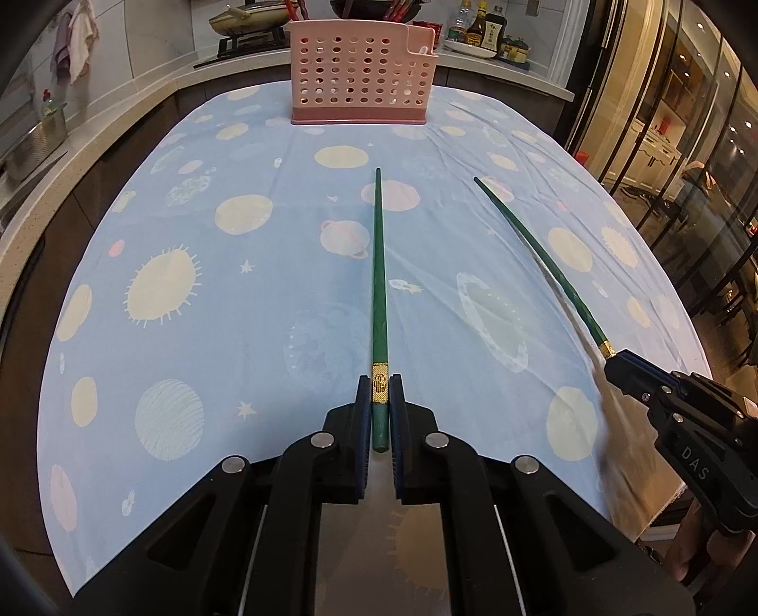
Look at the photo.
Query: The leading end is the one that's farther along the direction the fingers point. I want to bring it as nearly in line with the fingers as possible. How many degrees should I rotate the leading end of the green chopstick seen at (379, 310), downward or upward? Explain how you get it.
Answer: Ends: upper (378, 168); lower (380, 452)
Axis, lower to upper (right, down, forward): x=-0.01, y=-0.79, z=0.61
Fingers: x=-0.01, y=-0.27, z=0.96
Result: turn it 37 degrees down
